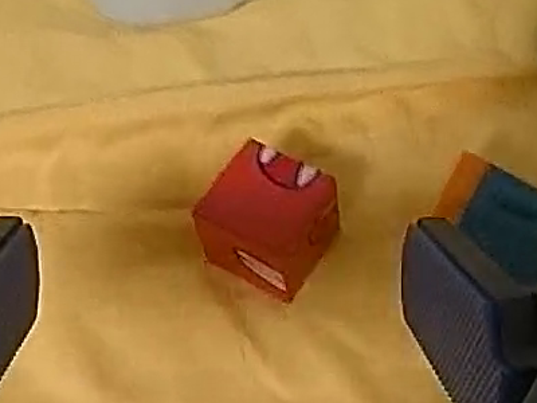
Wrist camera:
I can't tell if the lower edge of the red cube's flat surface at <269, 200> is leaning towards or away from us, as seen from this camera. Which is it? towards
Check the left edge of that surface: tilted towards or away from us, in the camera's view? away
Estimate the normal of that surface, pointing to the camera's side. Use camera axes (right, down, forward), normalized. [-0.15, -0.29, -0.95]
